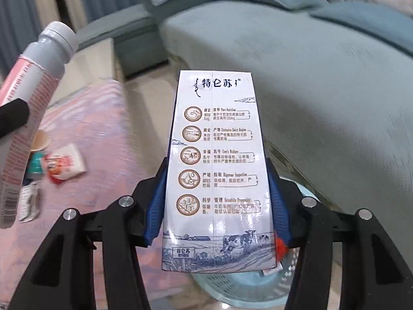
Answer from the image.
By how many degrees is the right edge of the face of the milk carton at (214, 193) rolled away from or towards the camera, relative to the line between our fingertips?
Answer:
2° away
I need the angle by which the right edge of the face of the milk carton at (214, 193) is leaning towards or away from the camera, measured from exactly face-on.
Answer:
2° away
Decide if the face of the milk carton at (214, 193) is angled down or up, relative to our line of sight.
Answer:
up
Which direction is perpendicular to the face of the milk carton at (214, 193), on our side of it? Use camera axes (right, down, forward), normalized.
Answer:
x=-0.01, y=-0.44, z=-0.90
